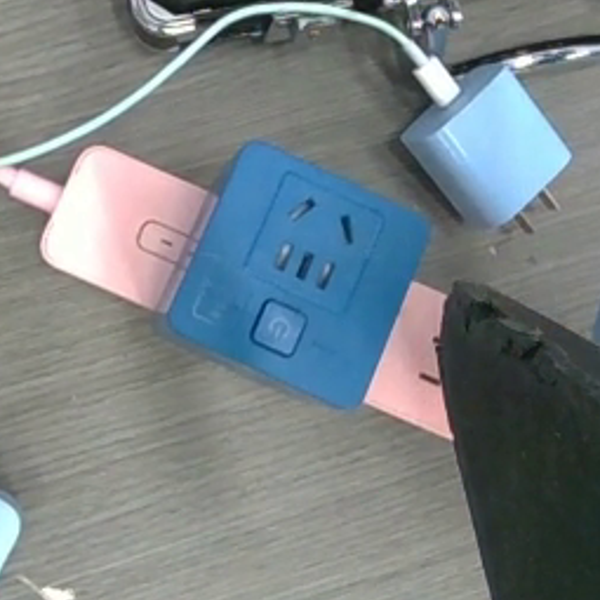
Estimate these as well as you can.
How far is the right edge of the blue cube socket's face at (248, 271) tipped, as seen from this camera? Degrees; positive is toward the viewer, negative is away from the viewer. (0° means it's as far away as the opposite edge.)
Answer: -10
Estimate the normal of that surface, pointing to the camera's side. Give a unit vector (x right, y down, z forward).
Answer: [0.21, -0.03, -0.98]
